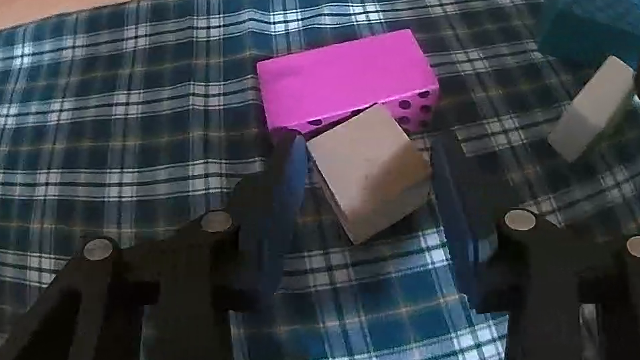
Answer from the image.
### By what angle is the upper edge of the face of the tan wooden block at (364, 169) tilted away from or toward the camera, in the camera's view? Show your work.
Normal (right, down, forward): [-0.09, -0.35, -0.93]
Result: Away by 22 degrees.

